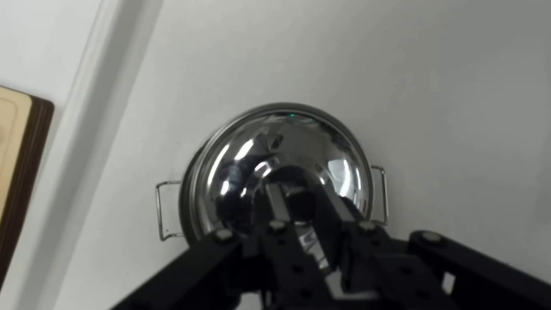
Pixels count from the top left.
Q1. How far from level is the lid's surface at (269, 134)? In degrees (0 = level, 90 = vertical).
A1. 9 degrees

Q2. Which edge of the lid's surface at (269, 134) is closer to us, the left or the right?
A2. Left

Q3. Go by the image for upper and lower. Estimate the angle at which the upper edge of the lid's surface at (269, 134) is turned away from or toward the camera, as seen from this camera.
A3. Away by 7 degrees

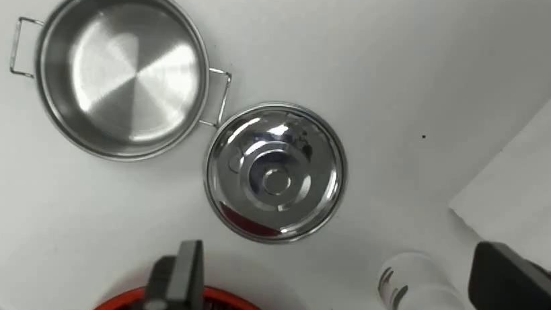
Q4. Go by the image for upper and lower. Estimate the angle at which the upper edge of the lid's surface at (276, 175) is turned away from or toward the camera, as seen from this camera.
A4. Toward by 8 degrees

